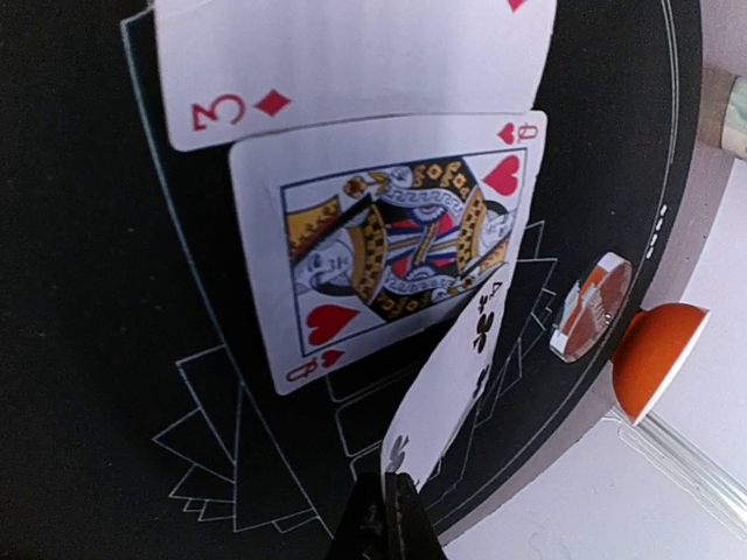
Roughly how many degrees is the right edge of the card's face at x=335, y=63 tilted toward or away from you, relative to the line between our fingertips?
away by 31°
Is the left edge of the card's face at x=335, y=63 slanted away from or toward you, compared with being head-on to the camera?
toward
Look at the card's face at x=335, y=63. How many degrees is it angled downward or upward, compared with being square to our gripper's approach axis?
down by 13°
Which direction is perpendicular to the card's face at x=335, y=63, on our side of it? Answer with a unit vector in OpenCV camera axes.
(0.51, 0.50, -0.70)
